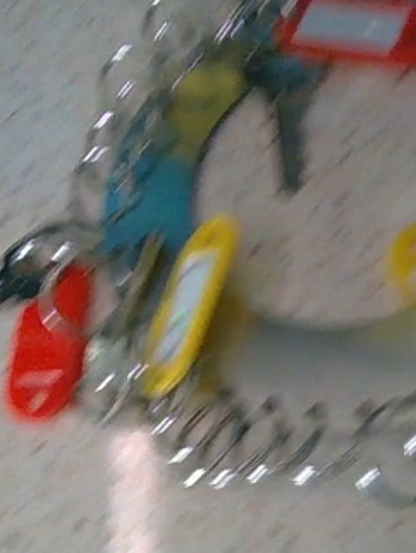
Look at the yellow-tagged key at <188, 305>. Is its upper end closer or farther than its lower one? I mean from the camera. farther
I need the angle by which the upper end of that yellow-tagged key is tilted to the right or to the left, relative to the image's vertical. right by 20 degrees
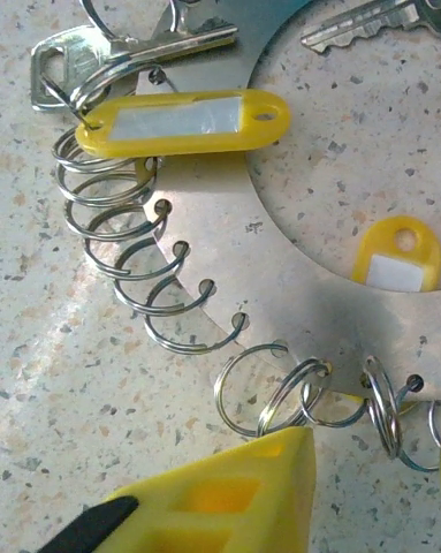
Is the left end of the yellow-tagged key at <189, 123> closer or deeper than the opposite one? deeper
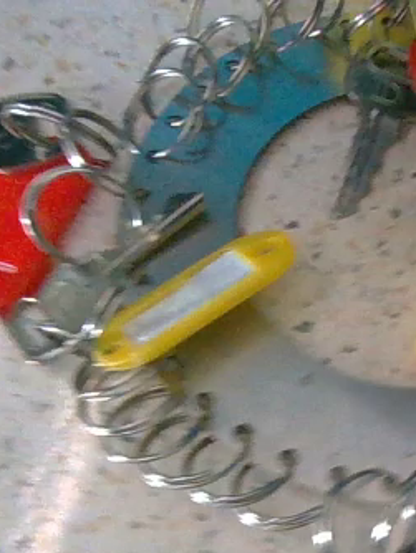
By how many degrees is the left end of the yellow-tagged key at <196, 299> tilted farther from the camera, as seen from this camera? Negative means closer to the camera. -2
